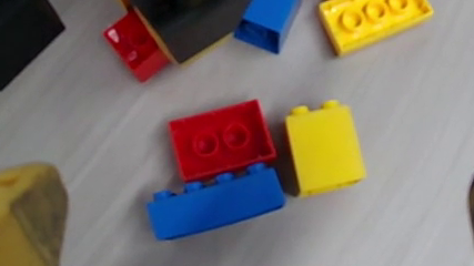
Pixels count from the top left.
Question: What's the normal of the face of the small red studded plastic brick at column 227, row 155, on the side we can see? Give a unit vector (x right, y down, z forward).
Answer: x=-0.06, y=-0.29, z=-0.95

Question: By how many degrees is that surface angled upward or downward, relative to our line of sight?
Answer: up by 14 degrees

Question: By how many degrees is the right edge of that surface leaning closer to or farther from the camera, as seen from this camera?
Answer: closer by 5 degrees

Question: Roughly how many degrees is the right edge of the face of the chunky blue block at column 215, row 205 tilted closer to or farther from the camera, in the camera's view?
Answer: closer by 5 degrees

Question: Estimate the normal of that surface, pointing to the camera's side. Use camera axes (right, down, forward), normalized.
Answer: x=-0.04, y=-0.18, z=-0.98

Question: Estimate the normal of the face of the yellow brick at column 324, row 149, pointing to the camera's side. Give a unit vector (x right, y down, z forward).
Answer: x=-0.07, y=-0.22, z=-0.97

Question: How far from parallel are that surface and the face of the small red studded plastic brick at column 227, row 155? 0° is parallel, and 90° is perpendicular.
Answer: 4 degrees

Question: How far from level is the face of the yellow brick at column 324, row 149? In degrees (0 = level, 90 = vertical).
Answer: 1 degree

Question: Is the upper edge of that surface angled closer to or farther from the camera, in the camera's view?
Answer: farther

